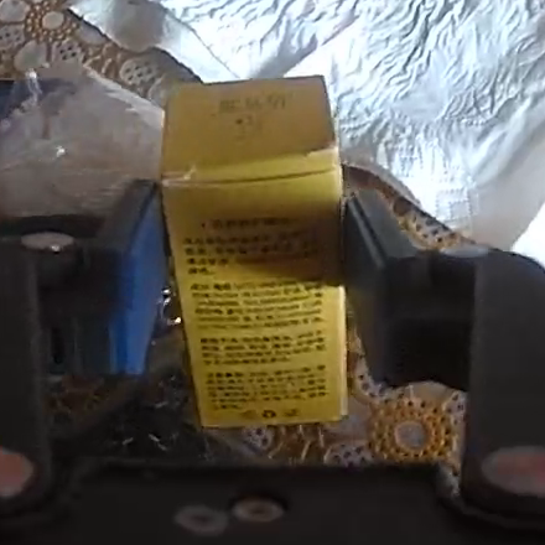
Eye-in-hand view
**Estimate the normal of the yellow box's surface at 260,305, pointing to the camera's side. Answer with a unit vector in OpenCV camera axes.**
[0.02, 0.63, -0.78]

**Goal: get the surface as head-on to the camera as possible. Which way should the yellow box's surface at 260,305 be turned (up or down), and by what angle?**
turn it up by 41 degrees

